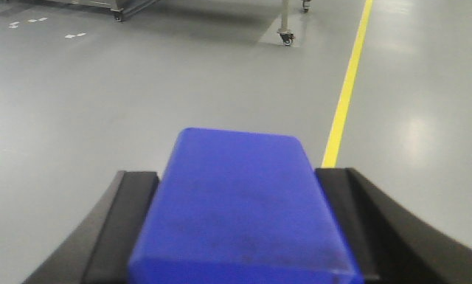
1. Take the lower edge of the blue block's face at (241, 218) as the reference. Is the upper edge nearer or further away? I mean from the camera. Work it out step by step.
Normal (right, down, forward): x=0.00, y=-0.88, z=-0.48
Result: further away
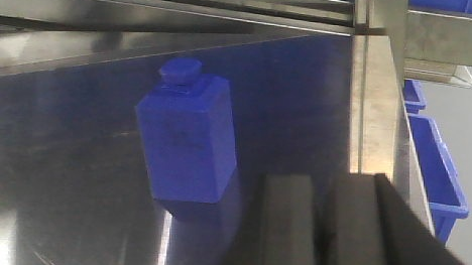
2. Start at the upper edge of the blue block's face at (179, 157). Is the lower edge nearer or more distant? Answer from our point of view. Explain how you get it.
Normal (right, down, forward): x=-0.26, y=0.53, z=-0.80
Result: more distant
